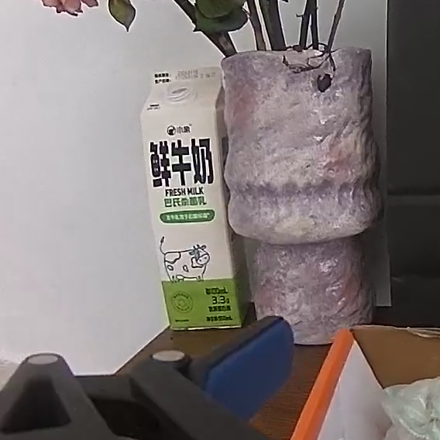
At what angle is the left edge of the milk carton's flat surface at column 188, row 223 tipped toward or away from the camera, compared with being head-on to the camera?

away from the camera by 15 deg

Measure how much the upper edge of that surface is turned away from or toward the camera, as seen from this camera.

toward the camera by 14 deg

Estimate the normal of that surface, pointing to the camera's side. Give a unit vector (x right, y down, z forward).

(-0.21, 0.23, -0.95)

